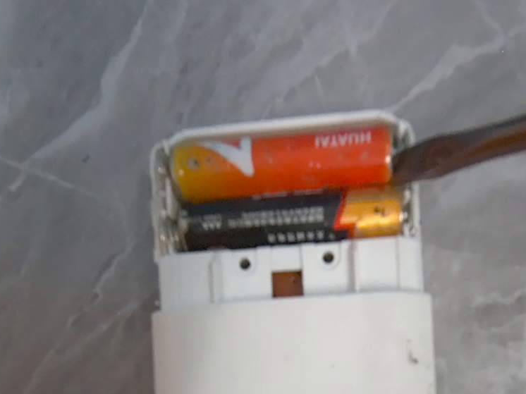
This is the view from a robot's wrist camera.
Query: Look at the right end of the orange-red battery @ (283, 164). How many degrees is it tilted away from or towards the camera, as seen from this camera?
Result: 7° towards
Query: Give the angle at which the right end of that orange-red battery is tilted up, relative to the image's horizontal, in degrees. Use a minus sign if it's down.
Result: 4
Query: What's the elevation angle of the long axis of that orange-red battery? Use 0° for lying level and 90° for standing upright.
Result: 8°
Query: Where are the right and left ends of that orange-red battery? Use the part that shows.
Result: (393, 156) and (172, 173)
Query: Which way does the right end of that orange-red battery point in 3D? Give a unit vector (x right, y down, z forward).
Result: [0.98, -0.08, -0.16]
